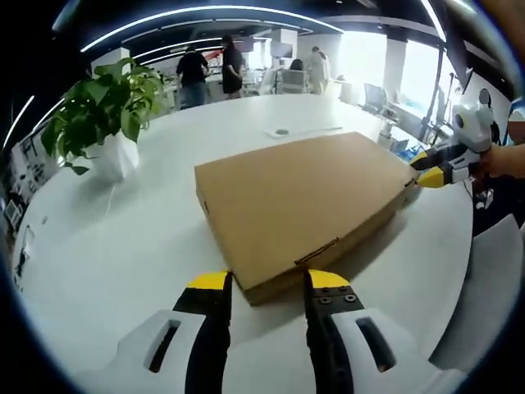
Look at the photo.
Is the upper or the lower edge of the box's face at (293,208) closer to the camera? lower
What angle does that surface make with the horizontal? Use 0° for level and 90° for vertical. 1°
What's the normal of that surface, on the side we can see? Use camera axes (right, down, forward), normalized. x=-0.01, y=-0.71, z=-0.70
